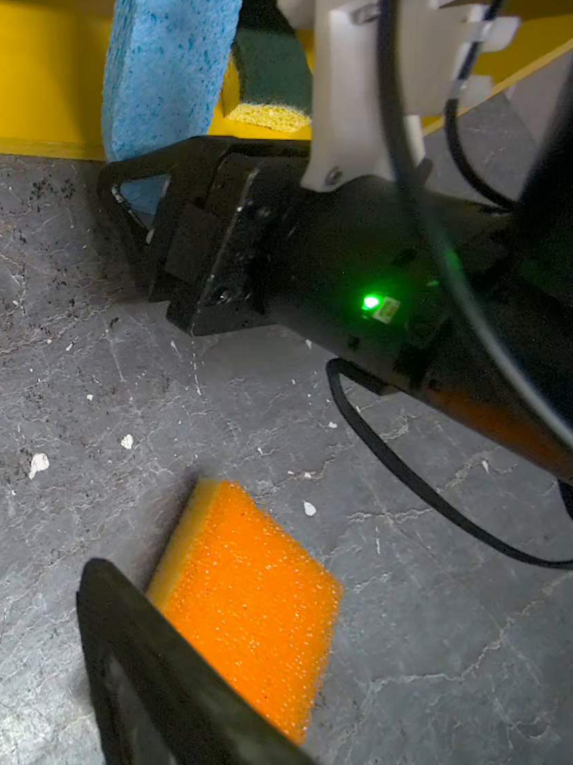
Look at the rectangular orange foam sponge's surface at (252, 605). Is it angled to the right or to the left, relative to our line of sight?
to the right

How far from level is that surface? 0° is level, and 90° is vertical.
1 deg

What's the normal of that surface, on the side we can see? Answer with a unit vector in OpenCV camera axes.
[0.76, -0.28, -0.59]

